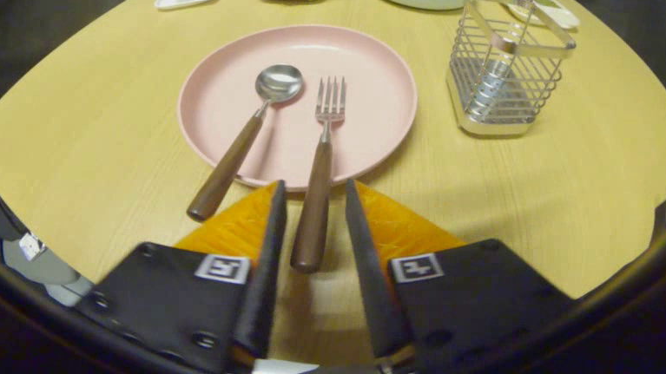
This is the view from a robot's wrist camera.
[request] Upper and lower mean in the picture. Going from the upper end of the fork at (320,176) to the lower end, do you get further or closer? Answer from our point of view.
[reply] closer
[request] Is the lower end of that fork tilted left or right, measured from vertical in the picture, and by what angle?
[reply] left by 8 degrees
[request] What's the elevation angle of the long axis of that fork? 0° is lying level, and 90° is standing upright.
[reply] 21 degrees
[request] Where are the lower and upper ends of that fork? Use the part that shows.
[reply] (306,273) and (333,76)
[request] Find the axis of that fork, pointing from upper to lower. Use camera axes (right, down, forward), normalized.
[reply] (-0.04, 0.69, -0.72)
